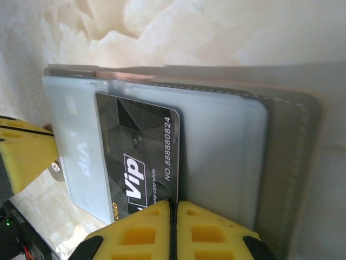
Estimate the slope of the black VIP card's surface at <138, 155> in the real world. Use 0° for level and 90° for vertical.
2 deg.
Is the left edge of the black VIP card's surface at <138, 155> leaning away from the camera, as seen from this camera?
Yep.
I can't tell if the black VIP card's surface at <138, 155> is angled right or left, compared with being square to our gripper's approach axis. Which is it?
Left.
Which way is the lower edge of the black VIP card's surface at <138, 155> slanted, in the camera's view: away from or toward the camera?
Away.
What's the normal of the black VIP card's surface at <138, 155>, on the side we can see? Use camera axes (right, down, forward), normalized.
[-0.59, 0.26, -0.77]
